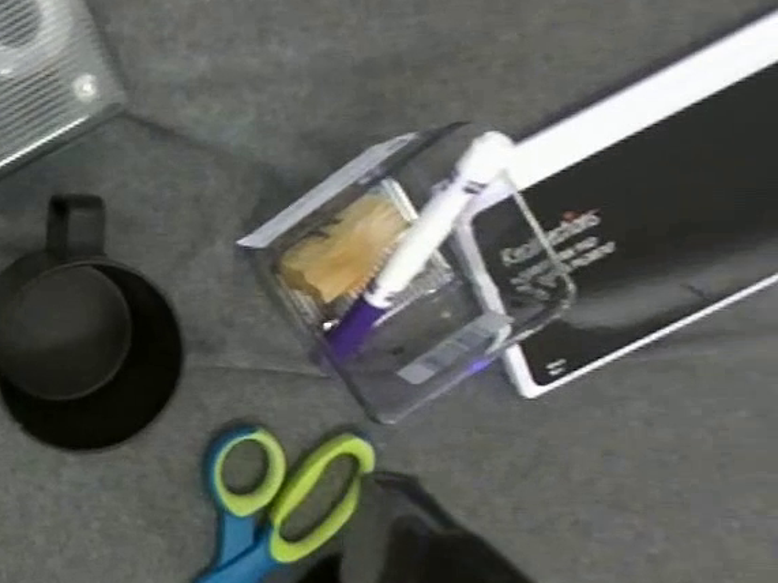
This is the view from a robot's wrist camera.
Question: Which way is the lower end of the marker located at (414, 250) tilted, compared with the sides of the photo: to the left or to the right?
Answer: To the left.

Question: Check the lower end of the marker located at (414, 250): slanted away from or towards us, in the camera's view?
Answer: Away from us.

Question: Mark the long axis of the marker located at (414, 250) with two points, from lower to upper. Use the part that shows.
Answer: (332, 355) and (503, 134)

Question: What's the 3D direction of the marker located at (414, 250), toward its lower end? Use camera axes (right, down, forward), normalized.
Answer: (-0.46, 0.67, 0.58)

